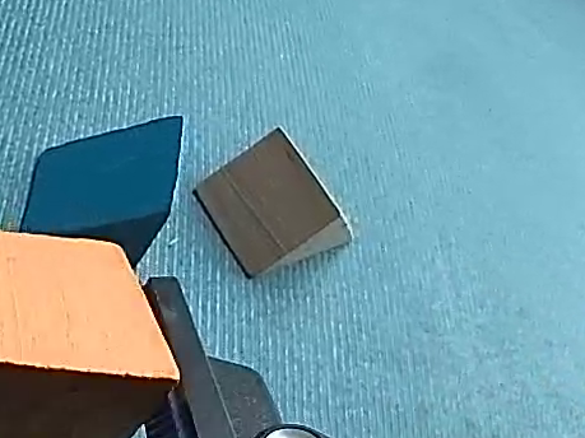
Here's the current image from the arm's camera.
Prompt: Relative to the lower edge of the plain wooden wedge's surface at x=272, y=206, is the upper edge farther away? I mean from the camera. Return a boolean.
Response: True

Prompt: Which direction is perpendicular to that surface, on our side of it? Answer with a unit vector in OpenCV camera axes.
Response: [-0.18, -0.17, -0.97]

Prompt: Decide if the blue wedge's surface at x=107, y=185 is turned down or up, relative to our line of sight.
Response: Up.

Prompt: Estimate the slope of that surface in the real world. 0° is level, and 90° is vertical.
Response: 45°.

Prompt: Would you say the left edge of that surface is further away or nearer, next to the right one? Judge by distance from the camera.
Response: Further away.

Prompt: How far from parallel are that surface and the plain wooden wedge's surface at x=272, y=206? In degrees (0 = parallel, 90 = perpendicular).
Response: 29°.

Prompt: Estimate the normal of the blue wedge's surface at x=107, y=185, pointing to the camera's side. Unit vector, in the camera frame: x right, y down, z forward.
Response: [-0.31, -0.59, -0.74]

